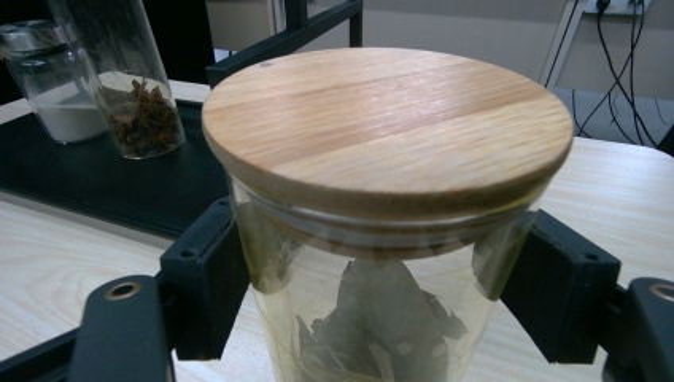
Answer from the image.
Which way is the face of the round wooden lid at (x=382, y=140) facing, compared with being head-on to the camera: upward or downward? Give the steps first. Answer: Normal (right, down, forward): [0.00, -0.78, -0.63]
Result: Upward.
